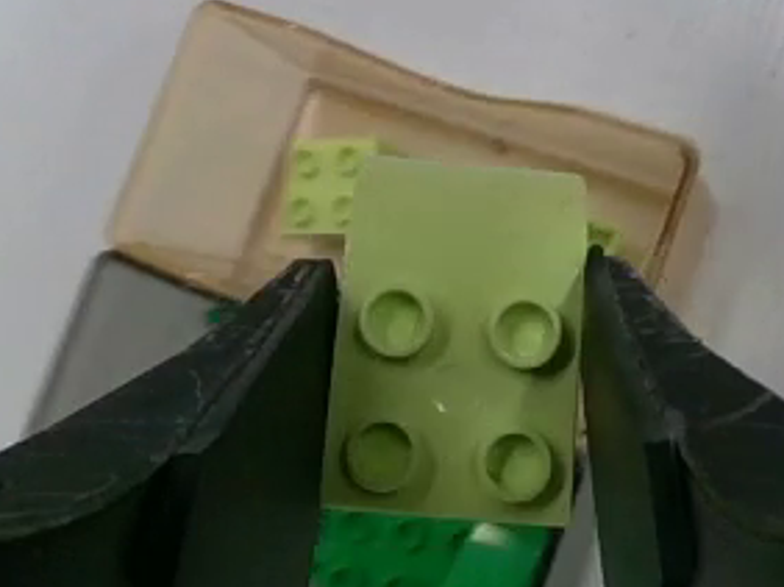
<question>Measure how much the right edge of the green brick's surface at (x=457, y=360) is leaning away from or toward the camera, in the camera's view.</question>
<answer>0 deg.</answer>
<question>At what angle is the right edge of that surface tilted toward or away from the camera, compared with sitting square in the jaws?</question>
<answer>2 deg away.</answer>
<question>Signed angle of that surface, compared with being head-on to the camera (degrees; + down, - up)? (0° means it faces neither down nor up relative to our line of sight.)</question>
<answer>-5</answer>
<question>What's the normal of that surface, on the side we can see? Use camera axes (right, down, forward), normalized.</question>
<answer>x=-0.06, y=-0.15, z=-0.99</answer>
